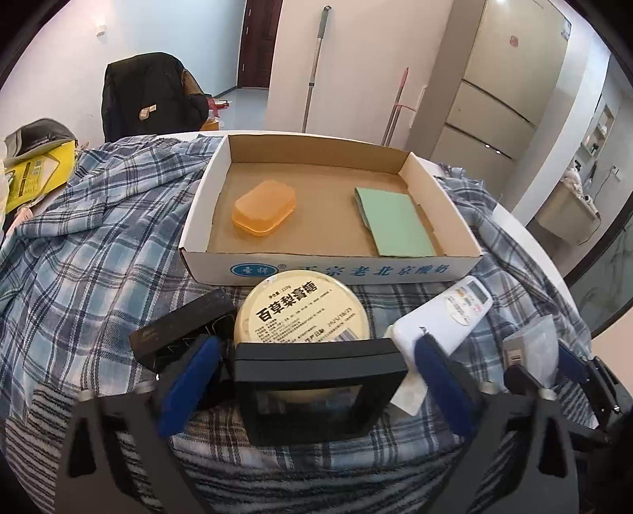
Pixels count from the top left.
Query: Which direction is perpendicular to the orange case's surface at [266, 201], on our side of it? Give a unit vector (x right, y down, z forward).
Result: x=0.22, y=-0.58, z=-0.78
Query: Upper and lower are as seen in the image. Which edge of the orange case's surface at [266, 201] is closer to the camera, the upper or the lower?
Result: the lower edge
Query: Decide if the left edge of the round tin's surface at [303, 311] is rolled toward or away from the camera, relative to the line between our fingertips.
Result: toward the camera
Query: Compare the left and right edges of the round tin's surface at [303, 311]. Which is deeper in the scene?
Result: the right edge
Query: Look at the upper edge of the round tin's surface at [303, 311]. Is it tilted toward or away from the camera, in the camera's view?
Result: away from the camera
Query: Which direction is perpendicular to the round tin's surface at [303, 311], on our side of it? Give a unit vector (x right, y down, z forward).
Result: x=0.18, y=-0.63, z=-0.75
